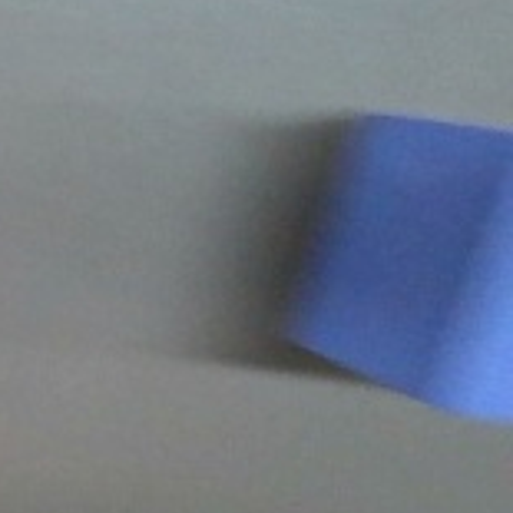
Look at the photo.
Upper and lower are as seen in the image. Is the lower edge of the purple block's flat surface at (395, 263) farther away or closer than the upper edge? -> Closer.
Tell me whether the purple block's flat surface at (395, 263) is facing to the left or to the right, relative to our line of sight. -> To the left.
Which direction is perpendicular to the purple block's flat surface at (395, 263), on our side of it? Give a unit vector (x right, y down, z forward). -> (-0.85, -0.18, -0.50)
